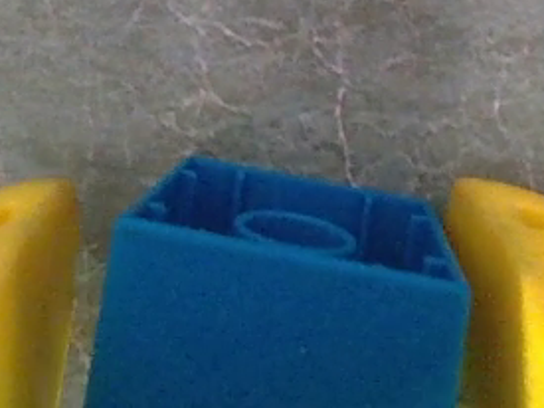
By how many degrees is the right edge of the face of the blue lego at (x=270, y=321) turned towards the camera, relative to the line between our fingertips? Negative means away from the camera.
4
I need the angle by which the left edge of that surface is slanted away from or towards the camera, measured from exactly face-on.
4 degrees away from the camera
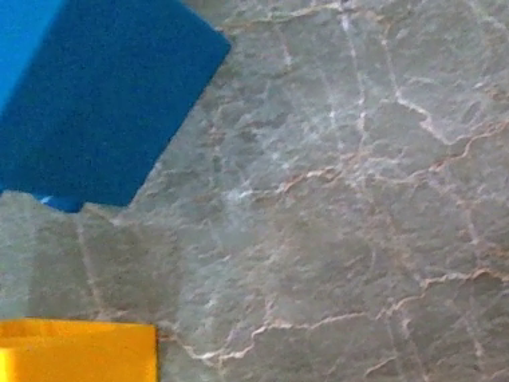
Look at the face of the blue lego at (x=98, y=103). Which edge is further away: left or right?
The right edge
